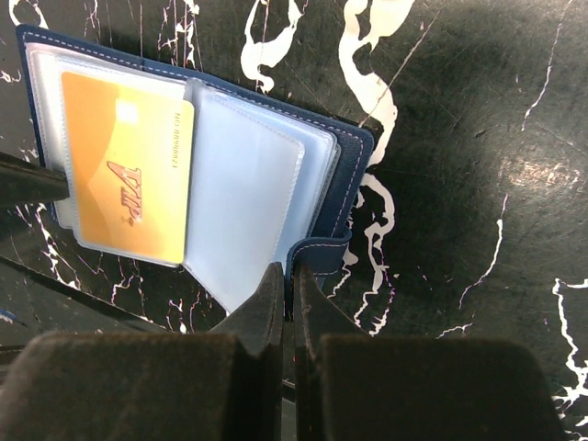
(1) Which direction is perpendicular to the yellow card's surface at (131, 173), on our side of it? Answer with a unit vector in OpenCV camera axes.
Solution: (-0.10, 0.52, -0.85)
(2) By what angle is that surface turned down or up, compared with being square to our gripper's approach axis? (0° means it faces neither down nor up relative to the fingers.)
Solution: 17° up
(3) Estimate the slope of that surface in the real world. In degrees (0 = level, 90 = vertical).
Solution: 17°
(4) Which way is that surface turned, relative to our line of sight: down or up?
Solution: Down
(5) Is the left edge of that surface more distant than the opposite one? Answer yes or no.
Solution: Yes
